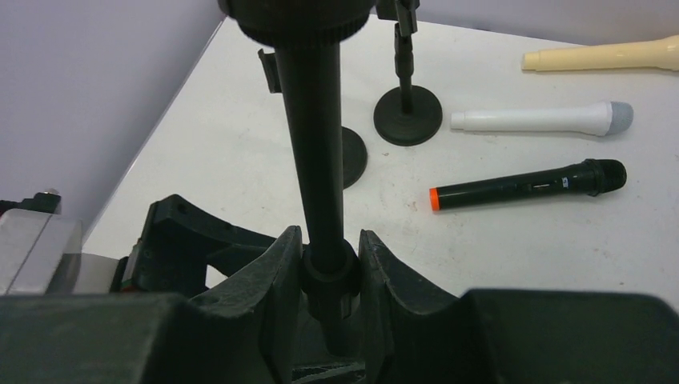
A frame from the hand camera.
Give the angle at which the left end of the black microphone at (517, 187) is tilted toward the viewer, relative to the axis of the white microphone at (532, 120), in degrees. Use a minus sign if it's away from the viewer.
5

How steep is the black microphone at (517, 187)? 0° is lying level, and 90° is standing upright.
5 deg

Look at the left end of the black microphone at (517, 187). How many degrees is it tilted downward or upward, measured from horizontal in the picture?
8 deg down

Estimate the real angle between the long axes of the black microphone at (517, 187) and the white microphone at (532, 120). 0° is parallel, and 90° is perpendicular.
12 deg

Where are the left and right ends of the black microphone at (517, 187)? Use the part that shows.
(430, 199) and (626, 172)

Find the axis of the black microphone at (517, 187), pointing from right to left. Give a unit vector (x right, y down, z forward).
x=-0.96, y=0.15, z=0.24

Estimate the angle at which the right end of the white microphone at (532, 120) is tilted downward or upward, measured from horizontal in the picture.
1 deg up

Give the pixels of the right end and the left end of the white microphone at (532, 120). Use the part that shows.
(632, 118) and (450, 122)

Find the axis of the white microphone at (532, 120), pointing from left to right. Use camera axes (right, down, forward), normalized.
x=0.95, y=0.04, z=-0.32

